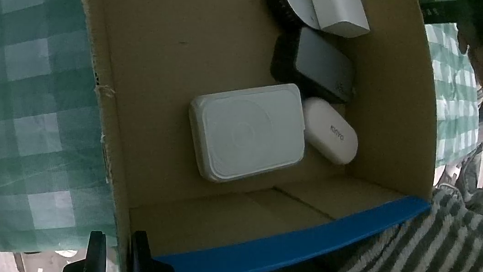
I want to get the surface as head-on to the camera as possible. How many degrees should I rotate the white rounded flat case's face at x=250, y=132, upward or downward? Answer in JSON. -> {"turn": "up", "degrees": 3}
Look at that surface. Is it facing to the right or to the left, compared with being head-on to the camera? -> right
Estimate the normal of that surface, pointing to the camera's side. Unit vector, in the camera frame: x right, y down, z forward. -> [0.39, 0.05, -0.92]
